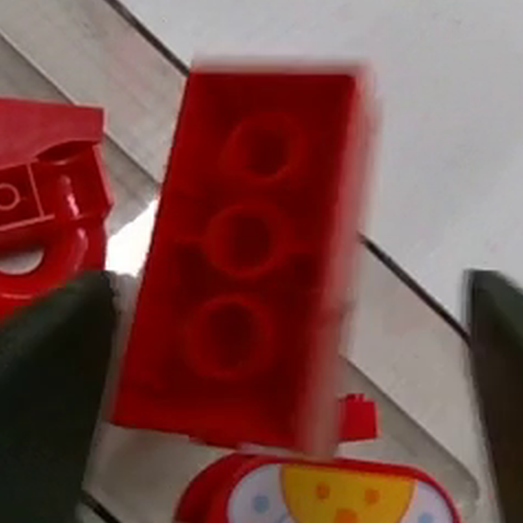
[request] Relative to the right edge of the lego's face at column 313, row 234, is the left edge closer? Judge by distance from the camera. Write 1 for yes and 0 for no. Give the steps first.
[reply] Normal (right, down, forward): x=-0.26, y=-0.20, z=-0.95
Result: 0
